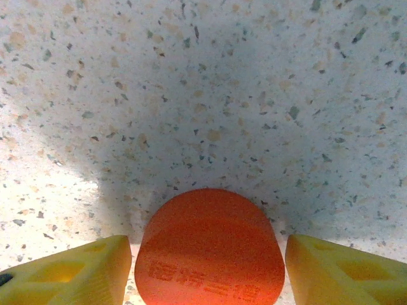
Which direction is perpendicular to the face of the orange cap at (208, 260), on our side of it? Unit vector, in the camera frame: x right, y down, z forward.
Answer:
(-0.01, 0.30, -0.95)
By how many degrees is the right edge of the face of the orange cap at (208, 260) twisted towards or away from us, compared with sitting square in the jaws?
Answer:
0 degrees
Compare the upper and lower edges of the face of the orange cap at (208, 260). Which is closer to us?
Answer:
Upper
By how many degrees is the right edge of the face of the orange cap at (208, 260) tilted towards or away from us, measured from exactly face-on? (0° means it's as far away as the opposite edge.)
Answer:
0 degrees
